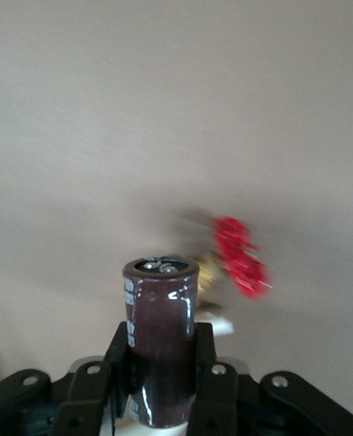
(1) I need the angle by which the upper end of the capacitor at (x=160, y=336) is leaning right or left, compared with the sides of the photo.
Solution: Left by 2°.
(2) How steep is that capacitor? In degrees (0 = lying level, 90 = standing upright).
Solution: 2°.
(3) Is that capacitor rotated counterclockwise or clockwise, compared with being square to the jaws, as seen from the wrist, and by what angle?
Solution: 0°.
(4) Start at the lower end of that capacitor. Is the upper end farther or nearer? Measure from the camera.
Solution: Nearer.
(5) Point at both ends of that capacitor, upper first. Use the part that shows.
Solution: (x=158, y=256) and (x=163, y=427)
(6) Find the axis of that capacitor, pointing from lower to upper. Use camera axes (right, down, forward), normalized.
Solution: [-0.02, -0.99, -0.12]
